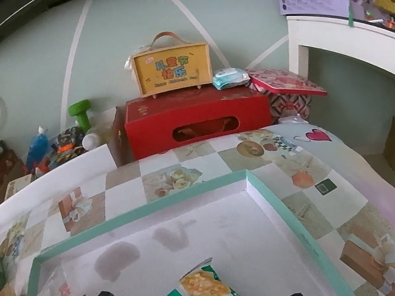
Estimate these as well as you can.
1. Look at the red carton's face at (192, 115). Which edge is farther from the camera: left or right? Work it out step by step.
Normal (right, down, forward): x=0.22, y=0.08, z=-0.97
Result: The right edge.
